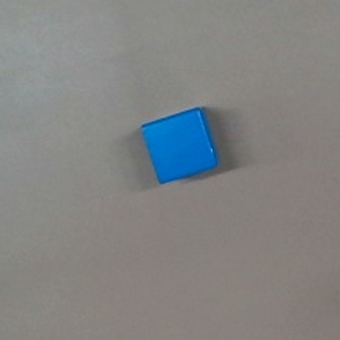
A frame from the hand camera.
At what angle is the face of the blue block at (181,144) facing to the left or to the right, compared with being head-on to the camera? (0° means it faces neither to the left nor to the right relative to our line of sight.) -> Left by 9 degrees
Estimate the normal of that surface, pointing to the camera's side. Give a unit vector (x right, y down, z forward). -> [-0.17, 0.15, -0.97]
